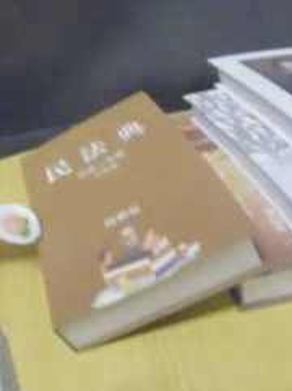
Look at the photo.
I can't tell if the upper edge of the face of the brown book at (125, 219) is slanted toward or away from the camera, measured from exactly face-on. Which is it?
Away
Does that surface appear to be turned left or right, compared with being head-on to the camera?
Left
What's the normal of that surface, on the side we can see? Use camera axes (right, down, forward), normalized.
[-0.43, -0.67, -0.60]
